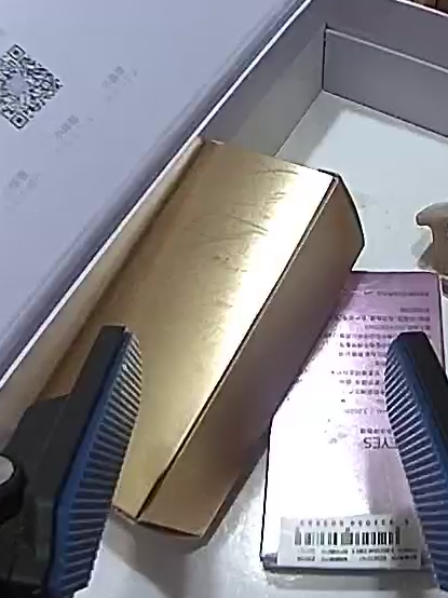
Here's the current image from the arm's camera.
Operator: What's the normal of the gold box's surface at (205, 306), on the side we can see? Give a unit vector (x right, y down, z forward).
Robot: [-0.31, -0.40, -0.86]
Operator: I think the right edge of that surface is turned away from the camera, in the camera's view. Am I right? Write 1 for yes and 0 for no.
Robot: 0
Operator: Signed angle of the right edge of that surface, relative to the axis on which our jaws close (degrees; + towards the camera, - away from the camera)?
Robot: 16
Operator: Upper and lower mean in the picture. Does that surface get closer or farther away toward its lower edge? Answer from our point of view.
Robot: Closer
